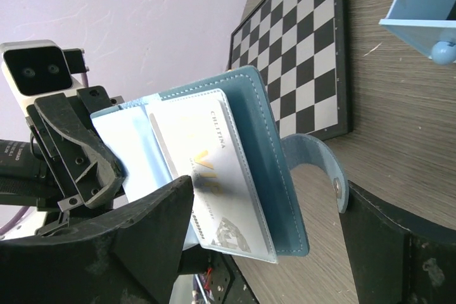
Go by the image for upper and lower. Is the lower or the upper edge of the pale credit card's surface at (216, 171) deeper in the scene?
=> Lower.
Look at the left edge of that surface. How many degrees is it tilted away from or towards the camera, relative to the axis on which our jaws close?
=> 27° away.
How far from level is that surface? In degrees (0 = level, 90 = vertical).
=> 41°.
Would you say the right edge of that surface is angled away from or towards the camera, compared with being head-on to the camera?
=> Towards.
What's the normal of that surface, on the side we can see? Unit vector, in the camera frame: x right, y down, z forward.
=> (-0.57, 0.37, -0.73)
